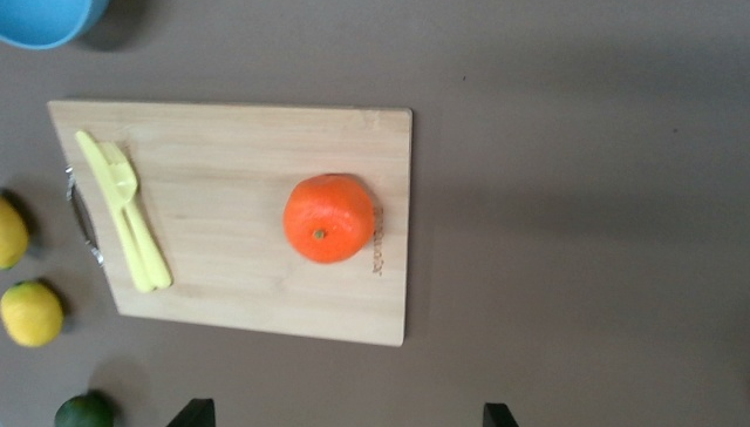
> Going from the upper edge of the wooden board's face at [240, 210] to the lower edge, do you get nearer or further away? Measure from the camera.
further away
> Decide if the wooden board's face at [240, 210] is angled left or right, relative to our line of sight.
left
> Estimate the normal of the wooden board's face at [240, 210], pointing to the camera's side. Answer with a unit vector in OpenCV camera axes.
(-0.16, 0.40, -0.90)
